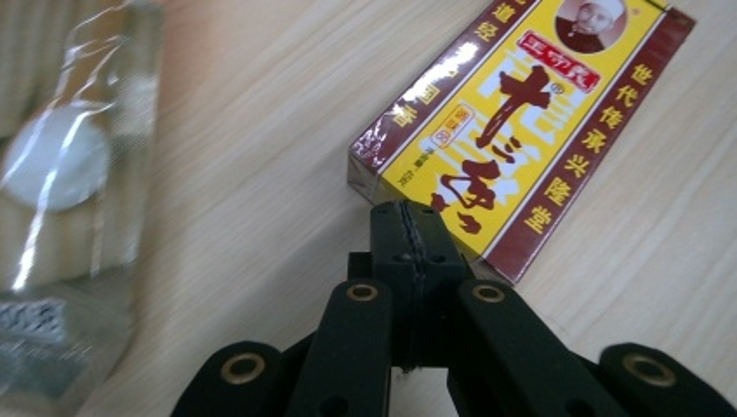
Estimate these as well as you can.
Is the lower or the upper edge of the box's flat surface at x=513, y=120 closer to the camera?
lower
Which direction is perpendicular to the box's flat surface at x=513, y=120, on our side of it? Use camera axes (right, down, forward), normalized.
[0.05, -0.27, -0.96]
